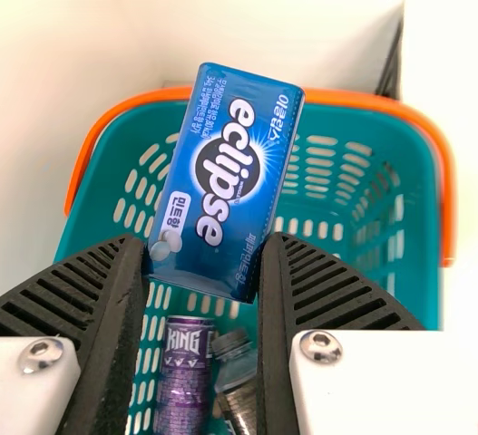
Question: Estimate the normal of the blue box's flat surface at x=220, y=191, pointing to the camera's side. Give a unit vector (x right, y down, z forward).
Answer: [0.05, -0.04, -1.00]

